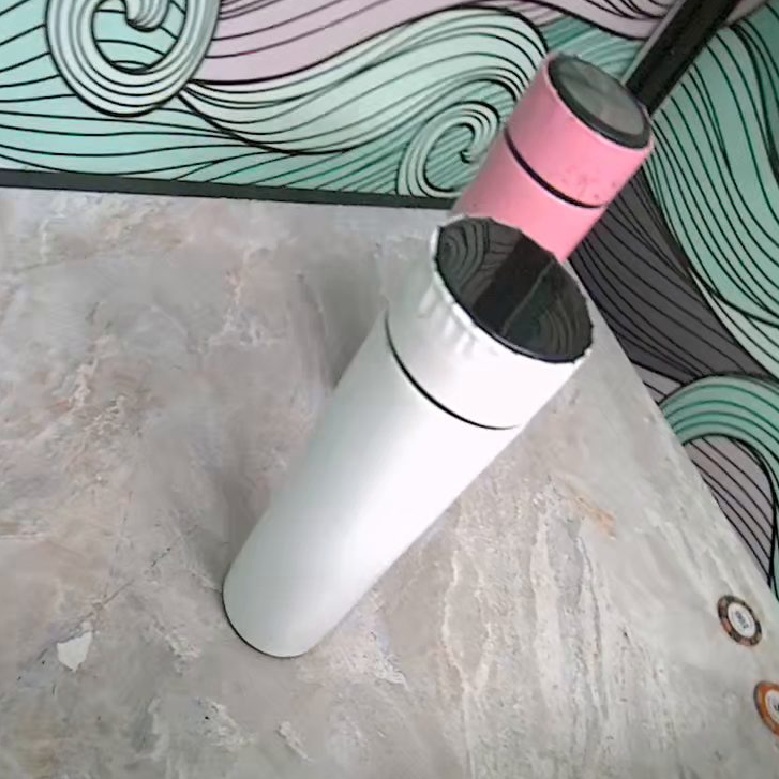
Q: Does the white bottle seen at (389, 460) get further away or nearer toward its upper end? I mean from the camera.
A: Nearer
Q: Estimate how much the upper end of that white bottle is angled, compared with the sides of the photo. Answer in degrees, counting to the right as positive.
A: 37
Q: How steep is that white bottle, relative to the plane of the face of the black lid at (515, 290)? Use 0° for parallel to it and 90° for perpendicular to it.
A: 89°
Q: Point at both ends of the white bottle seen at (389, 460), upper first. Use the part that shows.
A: (548, 252) and (249, 643)
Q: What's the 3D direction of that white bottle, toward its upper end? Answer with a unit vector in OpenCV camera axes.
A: (0.46, -0.63, -0.63)
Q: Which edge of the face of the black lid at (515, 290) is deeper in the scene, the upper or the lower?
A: Upper
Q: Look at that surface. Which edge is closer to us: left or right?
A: Left
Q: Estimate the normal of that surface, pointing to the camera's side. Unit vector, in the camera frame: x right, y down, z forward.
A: (0.45, -0.62, -0.64)
